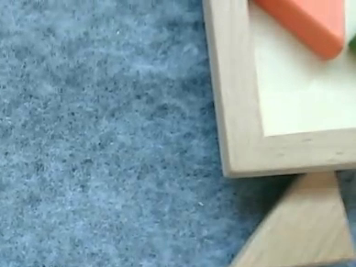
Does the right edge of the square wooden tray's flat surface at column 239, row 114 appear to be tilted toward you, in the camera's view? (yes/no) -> no
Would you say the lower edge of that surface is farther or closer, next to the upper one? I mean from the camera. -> closer
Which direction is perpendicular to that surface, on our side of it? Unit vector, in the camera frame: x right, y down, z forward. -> (0.15, -0.30, -0.94)
